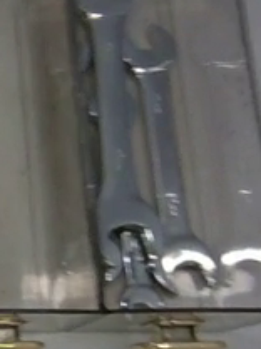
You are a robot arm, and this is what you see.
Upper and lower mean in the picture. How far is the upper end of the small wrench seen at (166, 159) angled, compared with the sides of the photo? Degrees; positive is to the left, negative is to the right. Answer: 9
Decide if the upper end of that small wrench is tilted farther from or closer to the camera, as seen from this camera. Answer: Farther.
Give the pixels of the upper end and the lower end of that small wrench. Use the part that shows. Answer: (144, 27) and (187, 289)
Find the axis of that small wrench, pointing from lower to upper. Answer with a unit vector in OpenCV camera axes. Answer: (-0.15, -0.93, 0.34)
